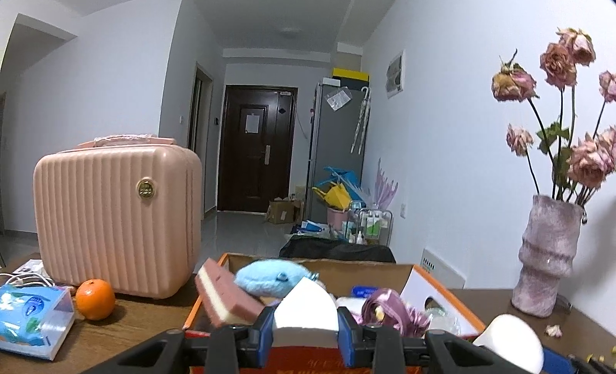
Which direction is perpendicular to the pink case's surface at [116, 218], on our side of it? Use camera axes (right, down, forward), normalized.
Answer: x=0.10, y=0.10, z=-0.99
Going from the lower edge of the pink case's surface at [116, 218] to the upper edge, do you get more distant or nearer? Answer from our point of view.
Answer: Nearer
